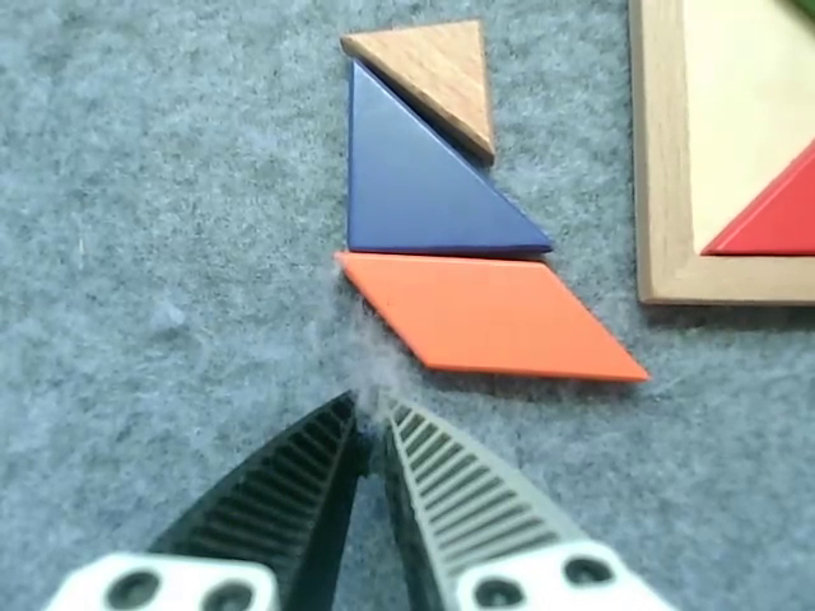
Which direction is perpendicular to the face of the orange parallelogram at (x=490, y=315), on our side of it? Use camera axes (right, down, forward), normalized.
x=-0.05, y=-0.14, z=-0.99
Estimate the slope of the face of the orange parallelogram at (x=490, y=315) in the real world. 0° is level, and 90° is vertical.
1 deg
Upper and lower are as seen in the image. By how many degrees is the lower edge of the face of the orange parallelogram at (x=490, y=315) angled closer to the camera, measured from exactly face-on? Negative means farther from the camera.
7
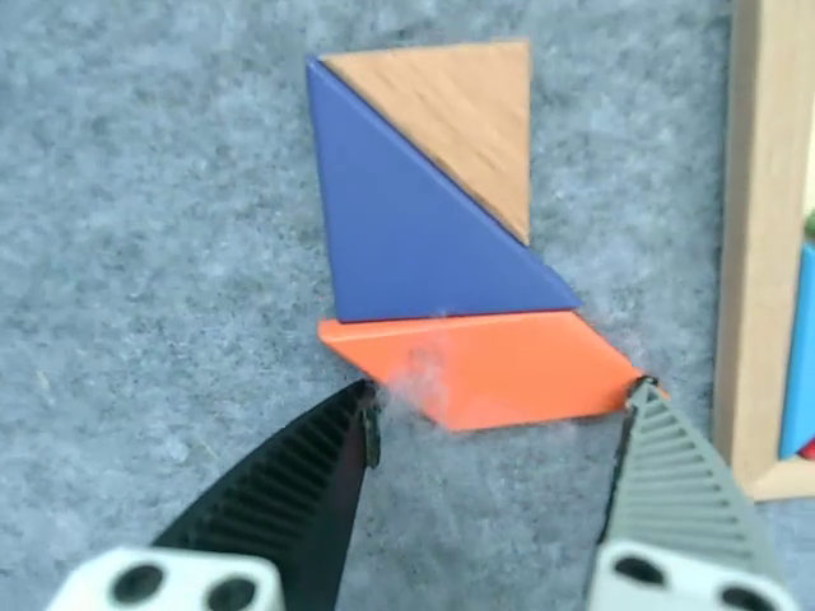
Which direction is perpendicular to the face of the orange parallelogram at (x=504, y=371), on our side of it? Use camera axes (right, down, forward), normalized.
x=0.01, y=0.46, z=-0.89
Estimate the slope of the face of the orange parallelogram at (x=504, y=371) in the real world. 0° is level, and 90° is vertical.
5 deg
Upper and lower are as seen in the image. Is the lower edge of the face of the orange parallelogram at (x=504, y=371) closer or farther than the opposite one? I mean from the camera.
farther
